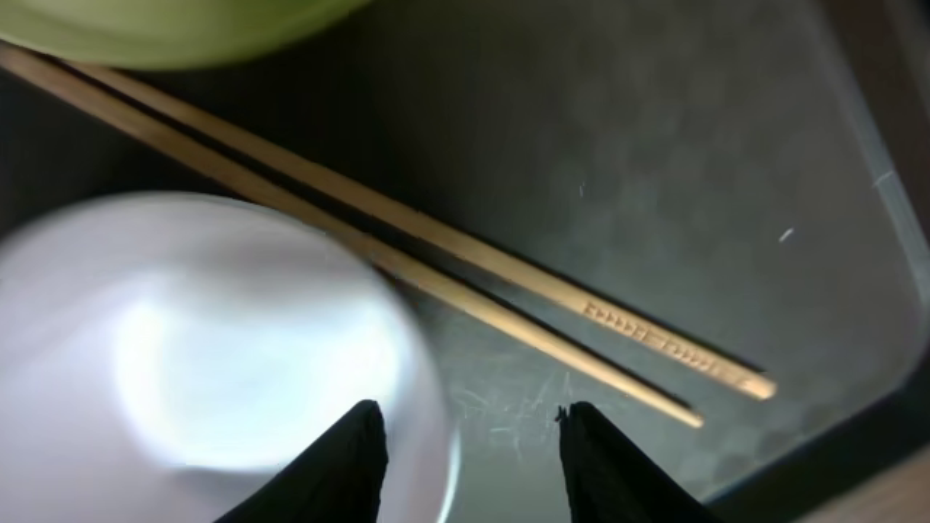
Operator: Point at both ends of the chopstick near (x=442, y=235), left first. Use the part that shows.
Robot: (x=68, y=58) and (x=773, y=393)
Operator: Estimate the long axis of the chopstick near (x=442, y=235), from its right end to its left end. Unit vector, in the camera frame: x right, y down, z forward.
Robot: (-0.90, -0.42, -0.10)
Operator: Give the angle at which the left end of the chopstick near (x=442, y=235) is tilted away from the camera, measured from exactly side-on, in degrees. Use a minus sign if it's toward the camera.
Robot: -3
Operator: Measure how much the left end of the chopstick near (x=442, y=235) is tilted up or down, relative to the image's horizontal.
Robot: 25 degrees up
